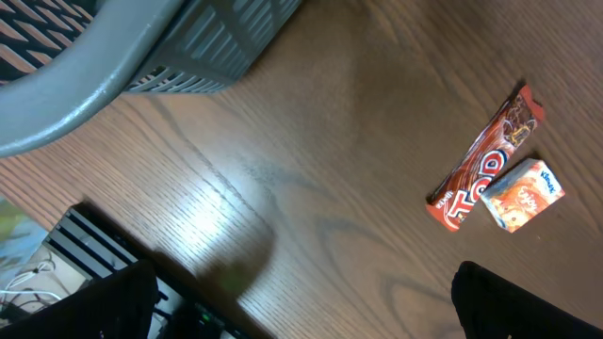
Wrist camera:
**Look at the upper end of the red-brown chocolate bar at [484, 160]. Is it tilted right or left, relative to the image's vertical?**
right

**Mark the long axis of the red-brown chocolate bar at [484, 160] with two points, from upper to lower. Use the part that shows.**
[539, 90] and [436, 220]

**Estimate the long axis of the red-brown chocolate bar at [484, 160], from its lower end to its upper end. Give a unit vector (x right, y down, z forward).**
(0.60, -0.80, -0.07)

